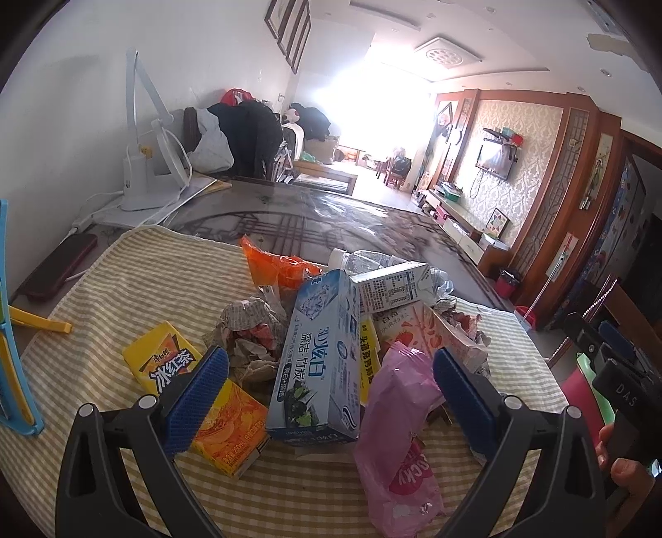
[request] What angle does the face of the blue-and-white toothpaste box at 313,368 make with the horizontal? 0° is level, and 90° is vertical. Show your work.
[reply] Normal (right, down, forward): x=-0.42, y=-0.80, z=-0.43
Up: x=0.23, y=-0.81, z=-0.53
Result: 39 degrees
